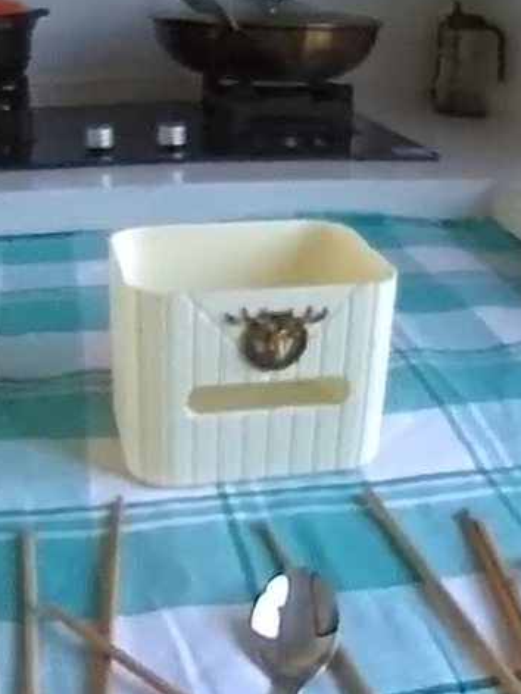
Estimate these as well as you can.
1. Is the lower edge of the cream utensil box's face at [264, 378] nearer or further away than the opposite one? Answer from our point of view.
further away
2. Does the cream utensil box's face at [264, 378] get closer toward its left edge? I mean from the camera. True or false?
true
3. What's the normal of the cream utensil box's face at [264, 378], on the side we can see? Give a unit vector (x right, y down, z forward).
(0.24, 0.42, -0.88)
